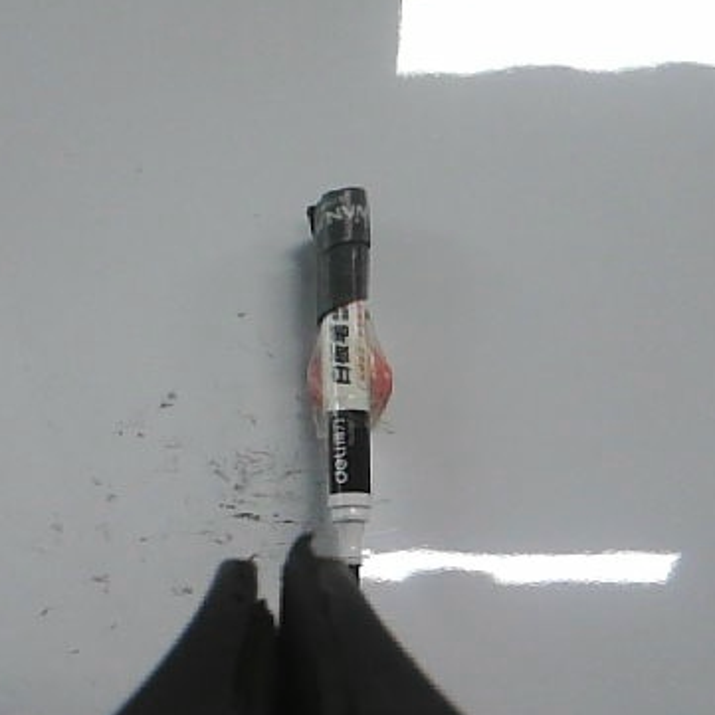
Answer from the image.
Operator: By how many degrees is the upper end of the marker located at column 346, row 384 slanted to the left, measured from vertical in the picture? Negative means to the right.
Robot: 1
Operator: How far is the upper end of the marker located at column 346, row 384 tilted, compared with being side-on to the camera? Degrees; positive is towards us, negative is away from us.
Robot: -12
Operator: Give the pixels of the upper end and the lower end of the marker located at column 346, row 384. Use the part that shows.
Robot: column 342, row 189 and column 350, row 577
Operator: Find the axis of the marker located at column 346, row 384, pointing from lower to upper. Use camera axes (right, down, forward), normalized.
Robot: x=-0.02, y=-0.97, z=0.23
